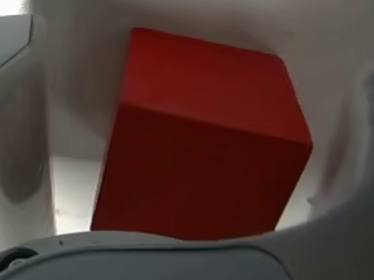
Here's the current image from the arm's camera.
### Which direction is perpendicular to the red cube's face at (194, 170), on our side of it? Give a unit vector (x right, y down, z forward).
x=0.04, y=0.49, z=-0.87

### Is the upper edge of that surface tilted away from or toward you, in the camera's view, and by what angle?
Toward by 33°.

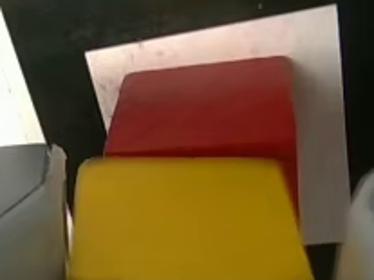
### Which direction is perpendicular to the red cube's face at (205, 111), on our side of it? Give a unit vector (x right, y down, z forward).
x=-0.09, y=-0.87, z=-0.48

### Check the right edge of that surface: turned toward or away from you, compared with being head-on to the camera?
Toward.

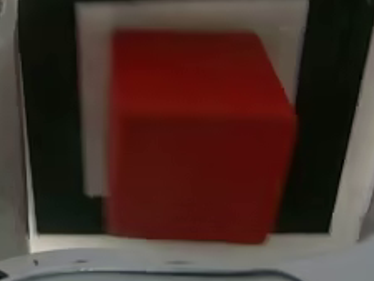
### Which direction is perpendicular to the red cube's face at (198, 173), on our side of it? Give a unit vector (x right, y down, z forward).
x=0.11, y=0.63, z=-0.77

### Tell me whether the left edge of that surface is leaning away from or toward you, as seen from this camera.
Toward.

